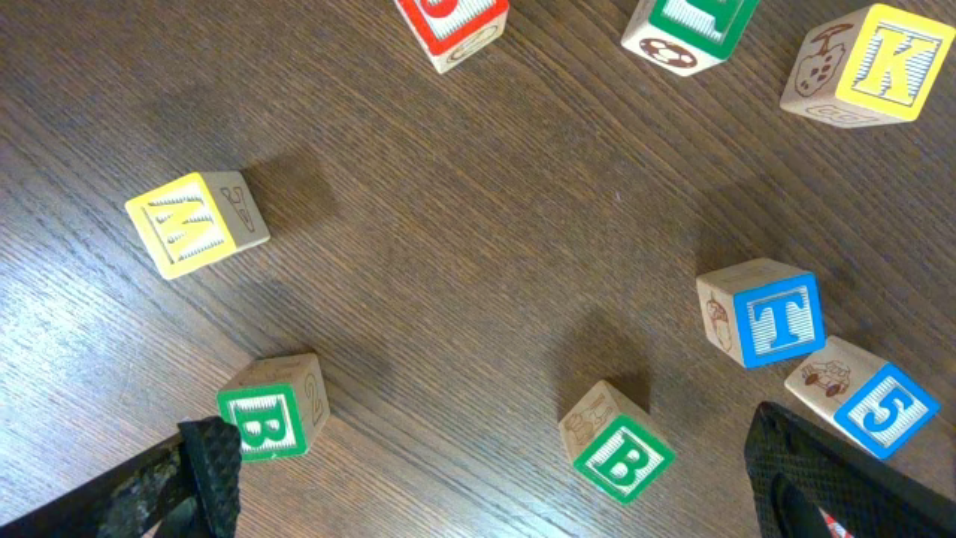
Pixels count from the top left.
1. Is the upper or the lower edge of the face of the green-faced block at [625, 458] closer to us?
Upper.
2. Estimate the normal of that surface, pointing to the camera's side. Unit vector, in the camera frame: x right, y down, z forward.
(-0.02, 0.20, -0.98)
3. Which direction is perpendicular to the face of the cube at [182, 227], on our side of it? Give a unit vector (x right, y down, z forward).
(-0.01, 0.21, -0.98)
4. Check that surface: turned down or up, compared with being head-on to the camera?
Down.
